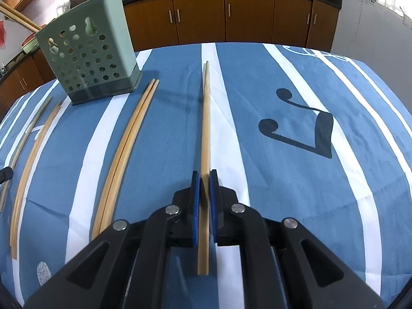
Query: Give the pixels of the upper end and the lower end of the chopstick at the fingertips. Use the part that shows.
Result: (207, 61) and (203, 275)
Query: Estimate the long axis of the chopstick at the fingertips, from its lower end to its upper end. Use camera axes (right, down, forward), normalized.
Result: (0.01, -0.83, 0.55)
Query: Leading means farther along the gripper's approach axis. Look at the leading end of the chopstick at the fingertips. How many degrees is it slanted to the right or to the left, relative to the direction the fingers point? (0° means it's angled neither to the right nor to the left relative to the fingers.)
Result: 1° to the right.
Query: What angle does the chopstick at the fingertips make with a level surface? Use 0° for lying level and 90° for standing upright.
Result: 0°.
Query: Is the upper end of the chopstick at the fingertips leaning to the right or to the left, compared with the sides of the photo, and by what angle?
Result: 1° to the right.
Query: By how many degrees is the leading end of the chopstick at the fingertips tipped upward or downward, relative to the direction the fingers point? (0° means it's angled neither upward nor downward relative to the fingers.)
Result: 35° upward.
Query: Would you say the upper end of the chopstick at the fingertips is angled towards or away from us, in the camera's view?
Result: Away from us.
